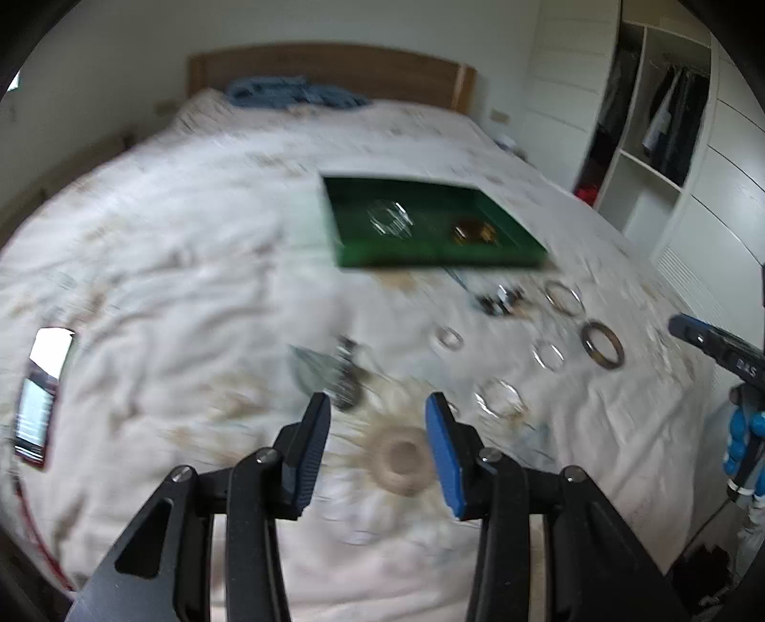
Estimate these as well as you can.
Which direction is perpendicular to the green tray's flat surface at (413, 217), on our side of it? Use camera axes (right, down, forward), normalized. x=0.16, y=-0.70, z=-0.70
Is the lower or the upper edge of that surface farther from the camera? the upper edge
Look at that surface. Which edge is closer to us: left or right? the left edge
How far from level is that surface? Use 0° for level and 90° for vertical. 1 deg
